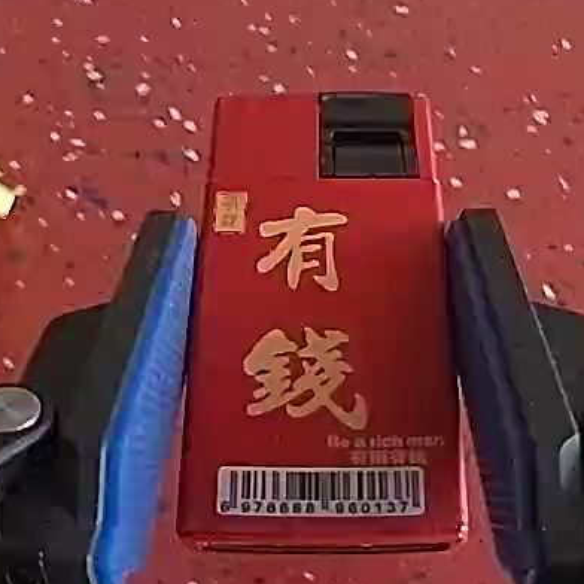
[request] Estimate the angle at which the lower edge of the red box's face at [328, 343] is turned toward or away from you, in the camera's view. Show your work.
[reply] Normal (right, down, forward): [-0.03, -0.45, -0.89]
Result: 23° toward me.
